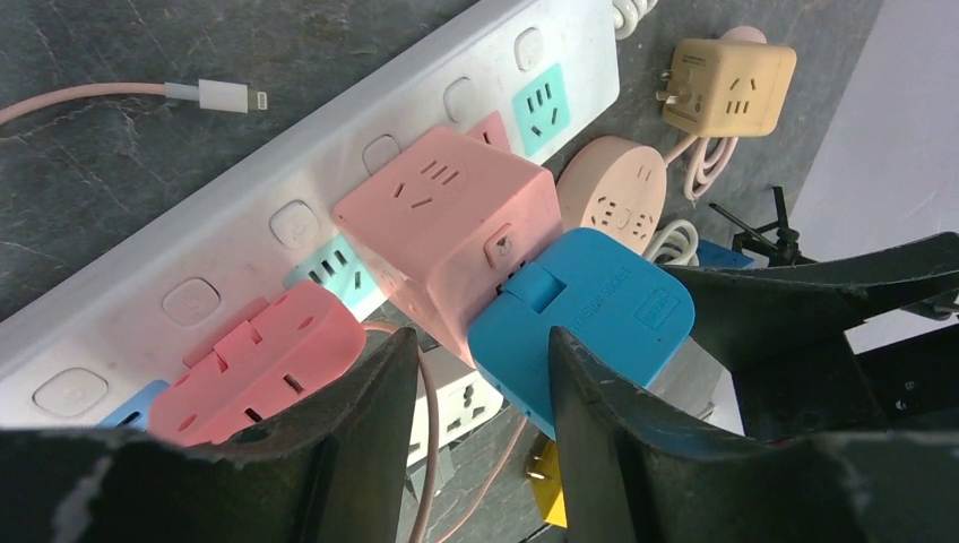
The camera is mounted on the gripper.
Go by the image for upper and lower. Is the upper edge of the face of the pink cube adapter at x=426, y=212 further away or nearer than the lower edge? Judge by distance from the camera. Further away
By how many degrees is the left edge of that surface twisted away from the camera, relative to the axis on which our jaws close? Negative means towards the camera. 15
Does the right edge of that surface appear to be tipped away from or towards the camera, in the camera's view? Towards the camera
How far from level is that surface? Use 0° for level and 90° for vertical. 84°
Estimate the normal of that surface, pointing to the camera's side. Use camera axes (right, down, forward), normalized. [-0.27, -0.57, -0.78]
